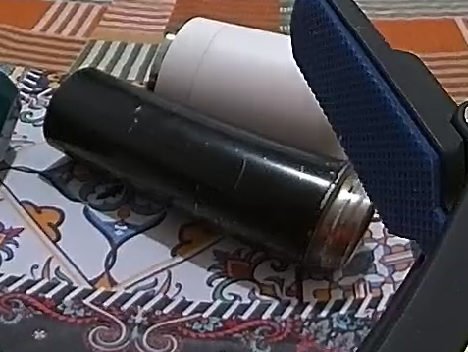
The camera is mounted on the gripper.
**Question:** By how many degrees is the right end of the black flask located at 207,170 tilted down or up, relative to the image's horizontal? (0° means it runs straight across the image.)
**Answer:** Down by 24°.

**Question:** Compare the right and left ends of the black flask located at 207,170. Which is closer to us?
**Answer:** The right end.

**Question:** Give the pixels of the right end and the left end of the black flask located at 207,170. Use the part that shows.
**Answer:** 363,233 and 54,92

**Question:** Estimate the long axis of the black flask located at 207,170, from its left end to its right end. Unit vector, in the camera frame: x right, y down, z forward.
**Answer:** [0.85, 0.42, -0.32]

